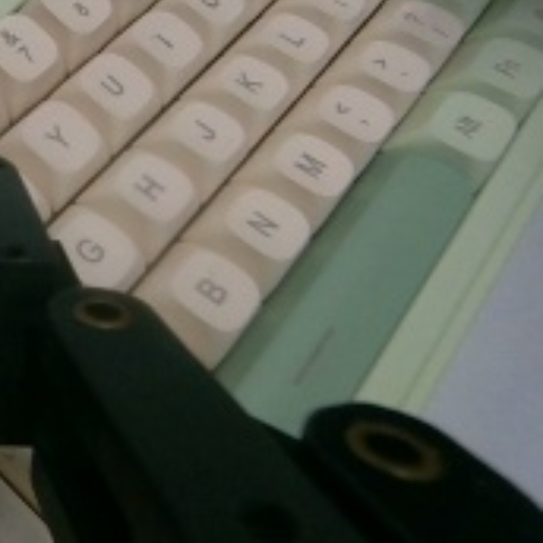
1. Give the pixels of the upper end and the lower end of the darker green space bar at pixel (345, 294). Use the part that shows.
(435, 160) and (260, 419)
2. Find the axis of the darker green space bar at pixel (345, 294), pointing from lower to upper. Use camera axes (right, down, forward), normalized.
x=0.43, y=-0.63, z=0.64
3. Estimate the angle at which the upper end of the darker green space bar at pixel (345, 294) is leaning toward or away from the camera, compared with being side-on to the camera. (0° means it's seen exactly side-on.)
away by 43 degrees
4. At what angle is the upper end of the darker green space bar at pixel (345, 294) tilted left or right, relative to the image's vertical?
right by 34 degrees
